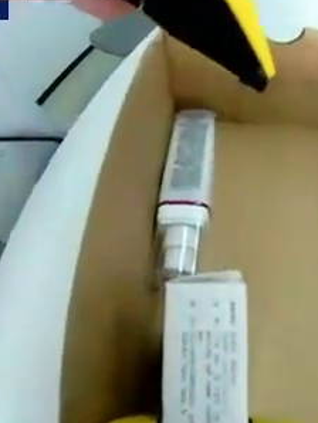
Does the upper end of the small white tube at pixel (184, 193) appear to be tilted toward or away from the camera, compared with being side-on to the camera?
away from the camera
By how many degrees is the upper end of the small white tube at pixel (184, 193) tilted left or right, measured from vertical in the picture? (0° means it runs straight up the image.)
7° right
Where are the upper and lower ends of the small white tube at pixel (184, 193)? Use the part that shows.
(196, 109) and (175, 278)
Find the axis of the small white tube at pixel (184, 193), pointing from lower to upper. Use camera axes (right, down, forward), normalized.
[0.13, -0.87, 0.47]
